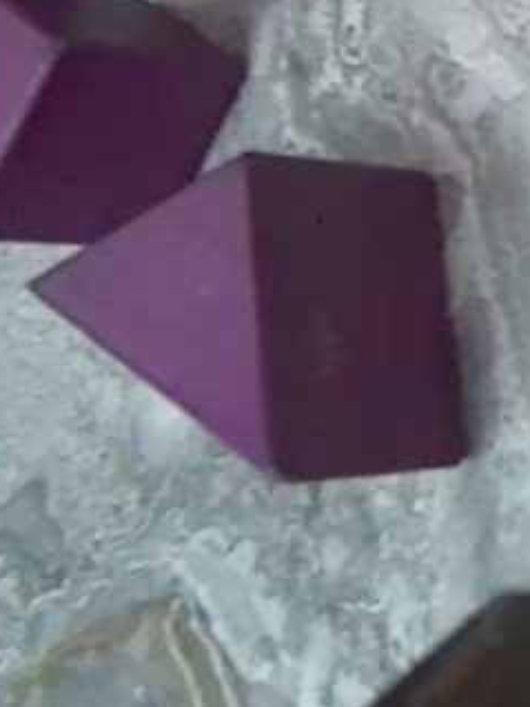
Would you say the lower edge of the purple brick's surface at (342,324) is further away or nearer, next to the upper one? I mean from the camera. nearer
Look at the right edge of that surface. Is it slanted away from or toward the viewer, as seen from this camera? away from the viewer
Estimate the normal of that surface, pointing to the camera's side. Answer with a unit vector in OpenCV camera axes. (0.58, -0.32, -0.75)
